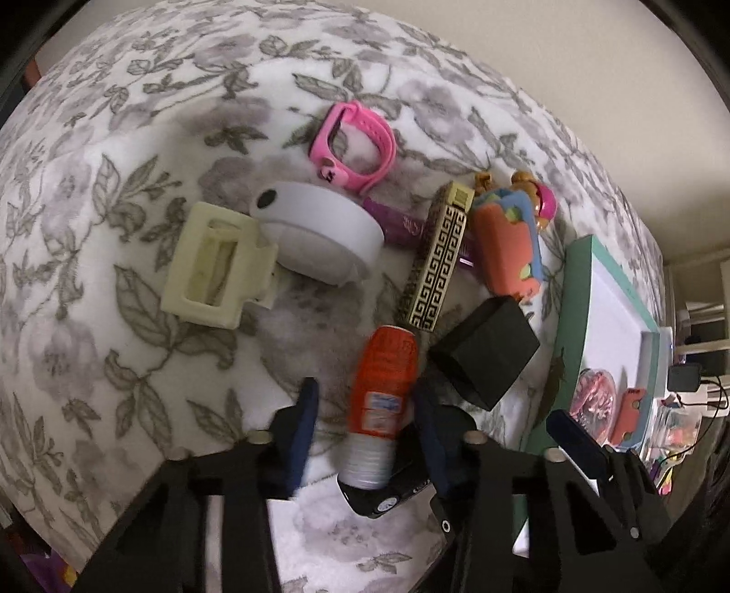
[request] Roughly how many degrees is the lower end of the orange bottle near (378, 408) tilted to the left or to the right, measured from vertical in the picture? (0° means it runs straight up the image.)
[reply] 13° left.
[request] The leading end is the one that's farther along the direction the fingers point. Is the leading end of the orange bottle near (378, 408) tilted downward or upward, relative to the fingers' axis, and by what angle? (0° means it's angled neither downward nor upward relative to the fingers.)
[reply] 60° up.
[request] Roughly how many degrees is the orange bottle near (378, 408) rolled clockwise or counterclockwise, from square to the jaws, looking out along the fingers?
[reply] 14° CW.
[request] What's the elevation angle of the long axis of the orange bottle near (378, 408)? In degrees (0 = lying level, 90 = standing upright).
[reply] 5°.
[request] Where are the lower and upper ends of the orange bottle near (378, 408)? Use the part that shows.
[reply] (359, 488) and (396, 326)
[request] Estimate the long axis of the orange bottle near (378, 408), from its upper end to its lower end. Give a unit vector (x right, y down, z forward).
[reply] (-0.22, 0.92, -0.31)
